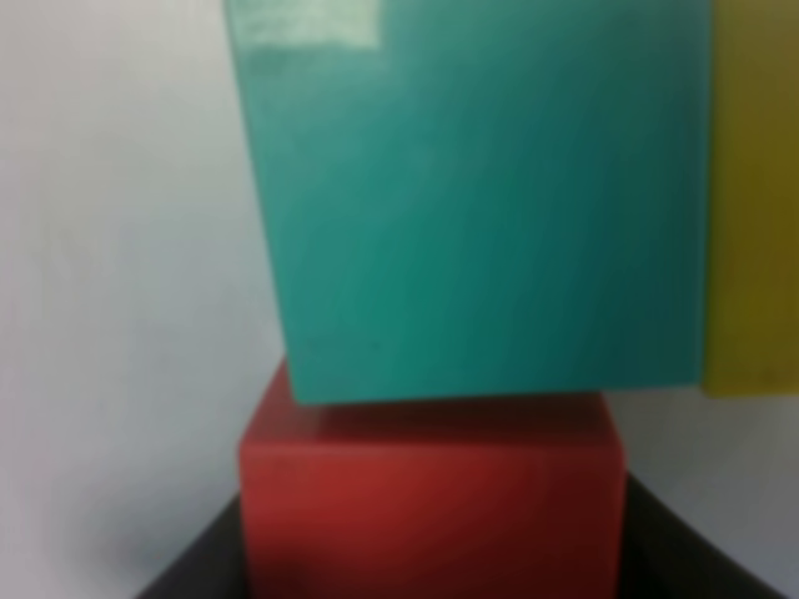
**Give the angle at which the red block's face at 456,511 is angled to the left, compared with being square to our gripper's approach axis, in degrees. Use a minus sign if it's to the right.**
5

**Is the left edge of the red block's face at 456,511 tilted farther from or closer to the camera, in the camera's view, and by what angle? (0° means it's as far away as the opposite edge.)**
0 degrees

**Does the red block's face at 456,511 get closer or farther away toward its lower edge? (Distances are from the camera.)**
farther away

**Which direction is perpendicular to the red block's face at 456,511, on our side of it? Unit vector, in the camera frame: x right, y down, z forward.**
[-0.06, 0.33, -0.94]

